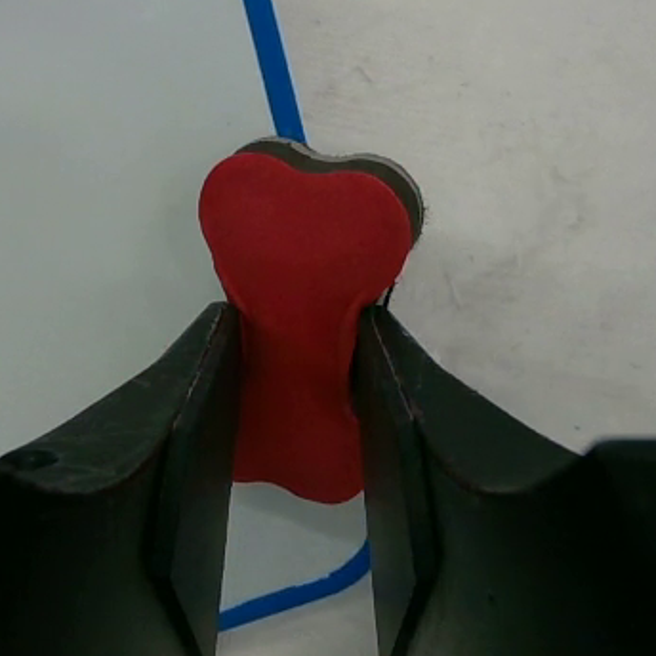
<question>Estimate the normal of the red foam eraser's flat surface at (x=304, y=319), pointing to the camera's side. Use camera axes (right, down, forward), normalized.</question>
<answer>(-0.07, 0.33, -0.94)</answer>
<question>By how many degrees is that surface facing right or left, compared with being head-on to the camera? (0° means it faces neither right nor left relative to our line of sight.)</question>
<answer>left by 6 degrees</answer>
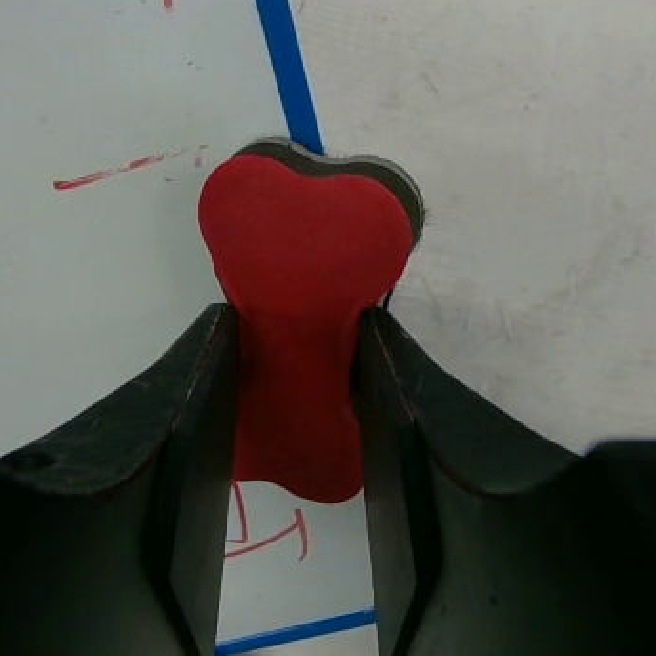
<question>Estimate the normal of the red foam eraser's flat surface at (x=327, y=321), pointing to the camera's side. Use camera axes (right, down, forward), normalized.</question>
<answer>(-0.12, 0.44, -0.89)</answer>
